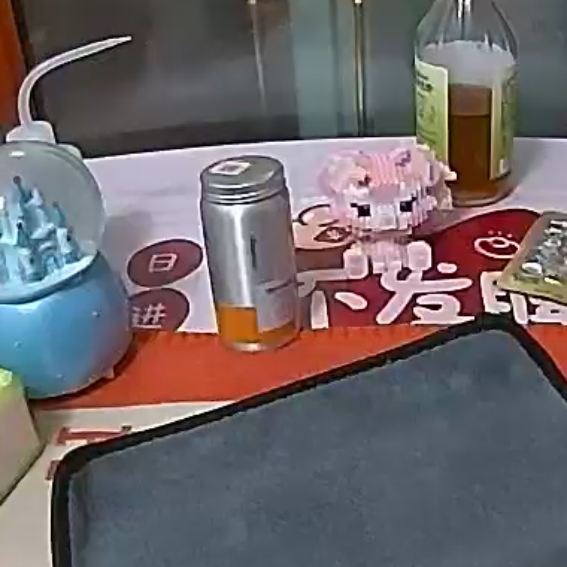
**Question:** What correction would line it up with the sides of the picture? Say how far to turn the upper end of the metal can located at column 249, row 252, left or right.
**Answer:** Turn it right by 5 degrees.

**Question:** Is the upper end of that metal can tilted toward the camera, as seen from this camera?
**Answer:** Yes.

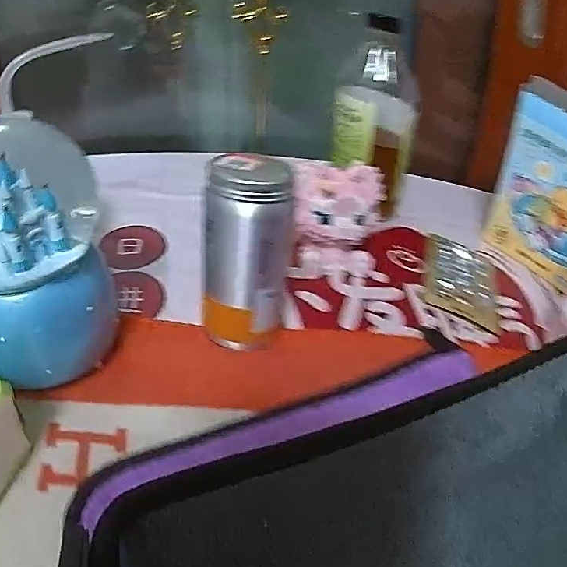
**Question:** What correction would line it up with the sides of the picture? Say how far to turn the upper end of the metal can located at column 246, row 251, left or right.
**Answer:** Turn it left by 1 degree.

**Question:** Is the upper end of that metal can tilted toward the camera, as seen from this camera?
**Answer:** Yes.

